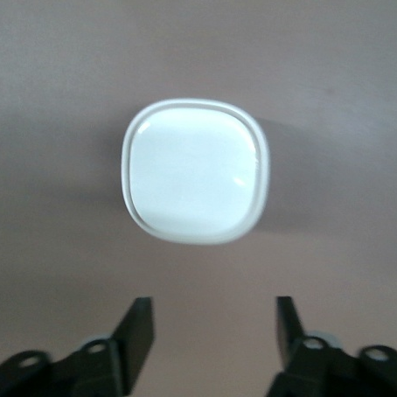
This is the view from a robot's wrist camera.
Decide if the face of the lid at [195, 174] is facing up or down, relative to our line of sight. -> down
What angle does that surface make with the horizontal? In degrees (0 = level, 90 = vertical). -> 1°
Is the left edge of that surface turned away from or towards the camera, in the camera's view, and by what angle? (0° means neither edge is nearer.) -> 8° away
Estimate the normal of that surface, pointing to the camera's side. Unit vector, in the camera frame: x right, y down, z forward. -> (-0.12, 0.22, -0.97)
